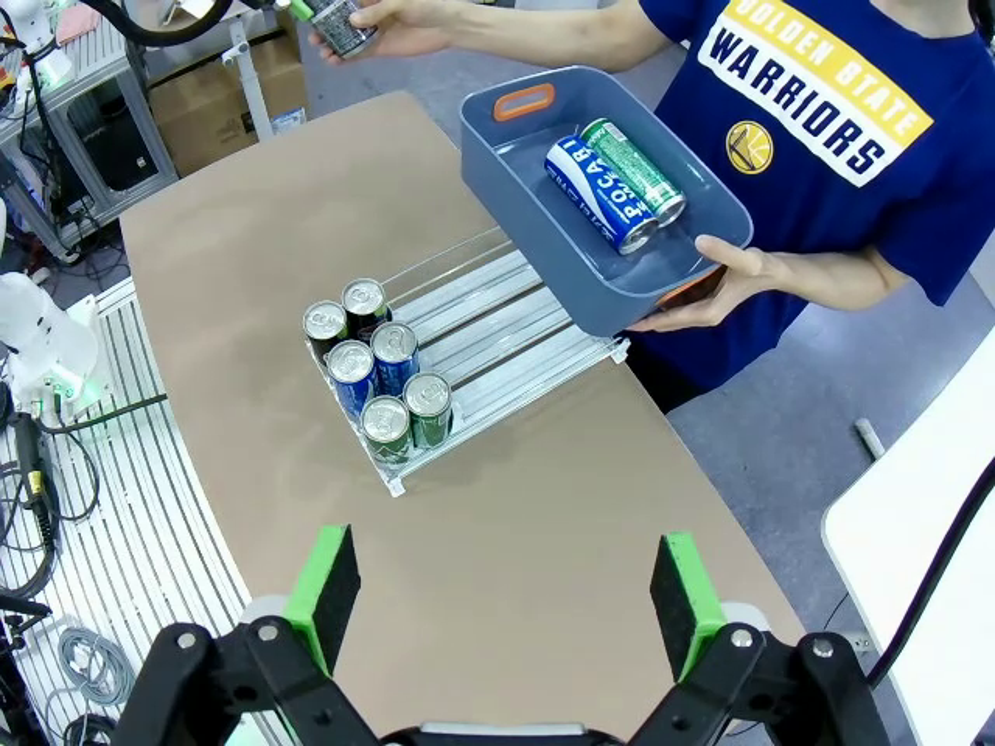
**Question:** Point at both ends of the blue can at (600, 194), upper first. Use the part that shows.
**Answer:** (553, 145) and (645, 244)

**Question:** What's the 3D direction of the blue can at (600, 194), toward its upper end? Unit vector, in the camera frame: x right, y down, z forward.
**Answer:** x=-0.58, y=-0.78, z=0.24

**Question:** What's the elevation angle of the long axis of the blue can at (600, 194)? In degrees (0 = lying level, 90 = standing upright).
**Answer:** 3°

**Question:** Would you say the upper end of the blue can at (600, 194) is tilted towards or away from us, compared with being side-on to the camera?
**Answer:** away

